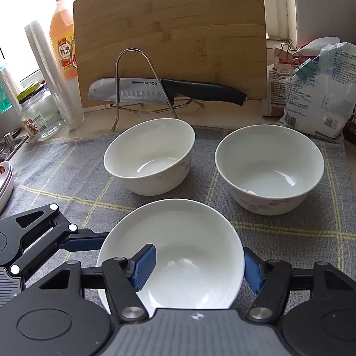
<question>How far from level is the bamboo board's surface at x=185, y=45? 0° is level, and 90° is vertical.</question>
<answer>71°.</answer>
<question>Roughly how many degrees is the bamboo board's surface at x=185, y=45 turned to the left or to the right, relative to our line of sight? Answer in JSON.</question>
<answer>{"direction": "left", "degrees": 20}</answer>
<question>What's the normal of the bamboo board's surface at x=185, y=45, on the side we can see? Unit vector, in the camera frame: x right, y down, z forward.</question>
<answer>(-0.36, 0.45, -0.82)</answer>
